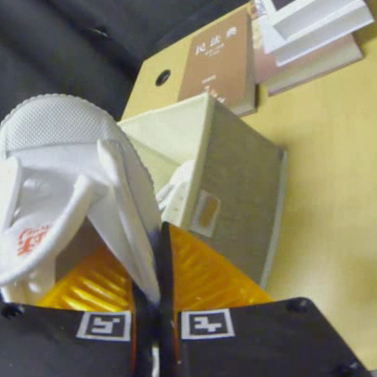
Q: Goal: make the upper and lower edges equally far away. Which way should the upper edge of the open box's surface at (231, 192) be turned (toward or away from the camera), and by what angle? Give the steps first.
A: Normal (right, down, forward): [0.73, -0.03, -0.69]
Result: turn it toward the camera by 3°
